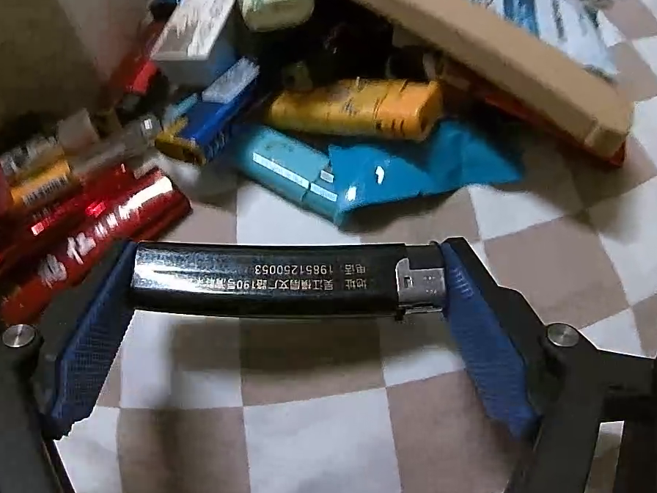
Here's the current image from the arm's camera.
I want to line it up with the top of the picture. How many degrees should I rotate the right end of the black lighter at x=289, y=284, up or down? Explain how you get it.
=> Ends: right x=449, y=277; left x=128, y=277
Result: 0 degrees
